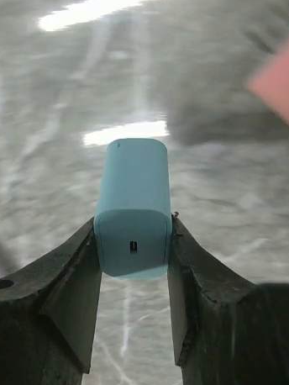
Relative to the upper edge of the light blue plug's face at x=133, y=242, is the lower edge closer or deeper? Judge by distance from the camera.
deeper
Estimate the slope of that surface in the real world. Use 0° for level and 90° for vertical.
20°
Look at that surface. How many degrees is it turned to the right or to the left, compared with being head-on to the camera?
2° left
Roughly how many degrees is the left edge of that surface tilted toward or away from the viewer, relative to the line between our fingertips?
1° toward
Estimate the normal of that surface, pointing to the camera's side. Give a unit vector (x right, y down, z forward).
[-0.01, 0.56, -0.83]
